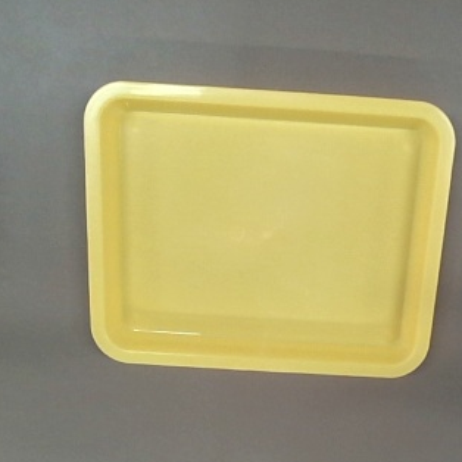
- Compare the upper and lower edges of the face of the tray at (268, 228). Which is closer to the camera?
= upper
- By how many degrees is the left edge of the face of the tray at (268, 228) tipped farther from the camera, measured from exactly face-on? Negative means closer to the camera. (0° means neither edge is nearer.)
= 3
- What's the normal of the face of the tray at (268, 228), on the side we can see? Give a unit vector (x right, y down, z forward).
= x=-0.12, y=0.15, z=-0.98
